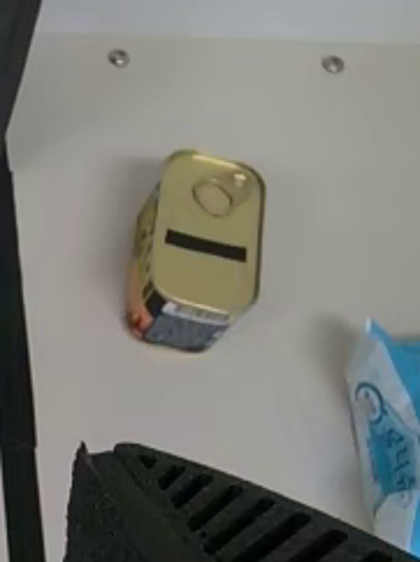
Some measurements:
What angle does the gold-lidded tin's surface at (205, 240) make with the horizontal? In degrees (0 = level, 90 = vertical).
1 degree
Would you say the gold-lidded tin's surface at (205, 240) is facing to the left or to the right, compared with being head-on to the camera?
right
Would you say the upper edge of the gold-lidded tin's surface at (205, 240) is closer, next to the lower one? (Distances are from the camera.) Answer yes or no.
no
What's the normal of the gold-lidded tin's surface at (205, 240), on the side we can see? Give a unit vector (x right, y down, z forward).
[0.37, -0.53, -0.76]
